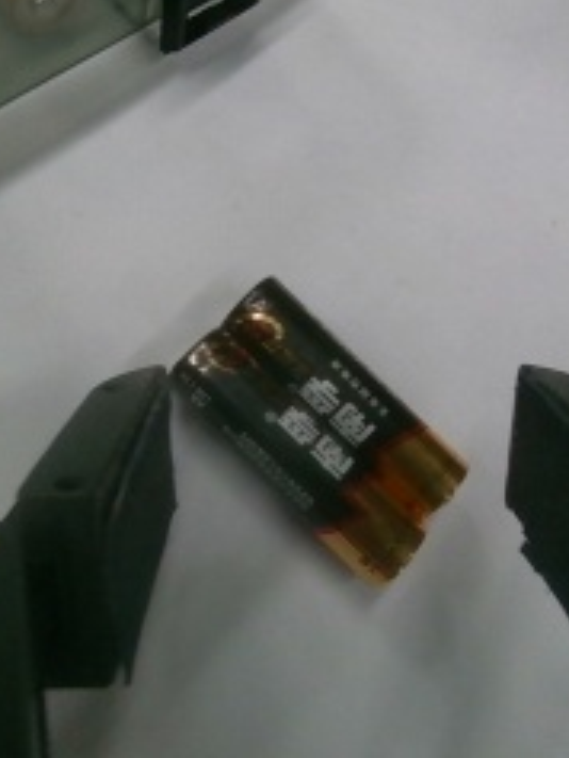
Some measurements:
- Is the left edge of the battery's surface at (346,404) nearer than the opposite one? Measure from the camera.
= yes
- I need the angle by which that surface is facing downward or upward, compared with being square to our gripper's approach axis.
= 33° up
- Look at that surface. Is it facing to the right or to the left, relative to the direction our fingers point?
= right
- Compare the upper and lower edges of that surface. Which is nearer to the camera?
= lower
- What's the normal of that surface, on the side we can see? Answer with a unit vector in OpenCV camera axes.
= x=0.26, y=-0.26, z=-0.93
